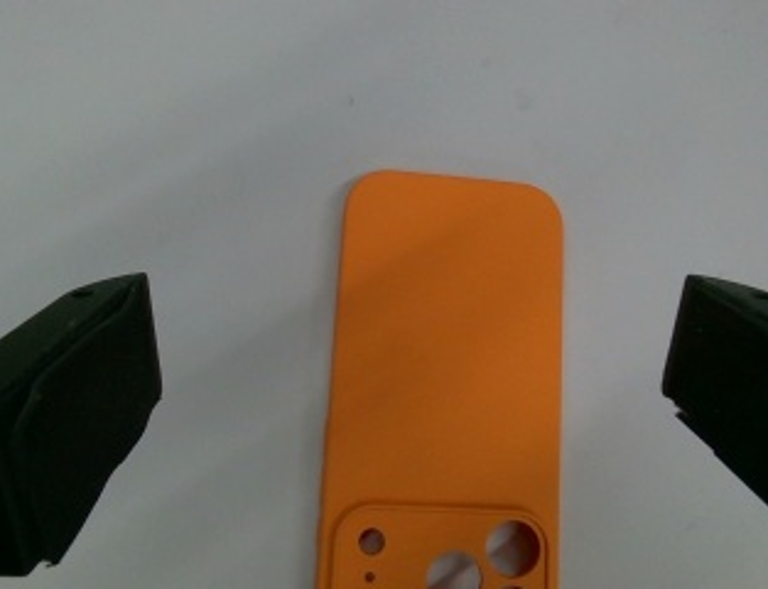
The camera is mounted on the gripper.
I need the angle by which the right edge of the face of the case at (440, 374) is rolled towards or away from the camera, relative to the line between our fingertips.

5 deg away

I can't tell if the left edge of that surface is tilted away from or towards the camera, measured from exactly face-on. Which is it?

towards

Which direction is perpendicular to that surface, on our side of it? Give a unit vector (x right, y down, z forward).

(0.10, -0.15, -0.98)

